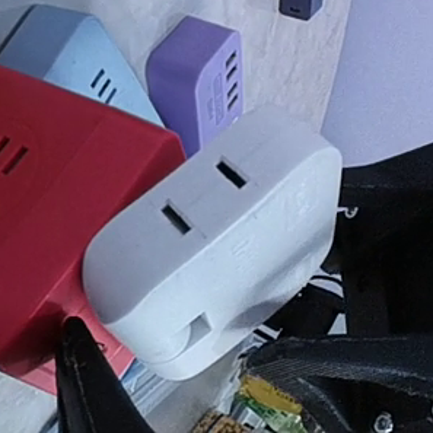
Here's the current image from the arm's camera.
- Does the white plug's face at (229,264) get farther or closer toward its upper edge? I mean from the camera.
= Closer.
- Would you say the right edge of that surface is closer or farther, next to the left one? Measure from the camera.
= Farther.
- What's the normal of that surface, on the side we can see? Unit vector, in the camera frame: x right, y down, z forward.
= x=0.59, y=0.59, z=-0.55
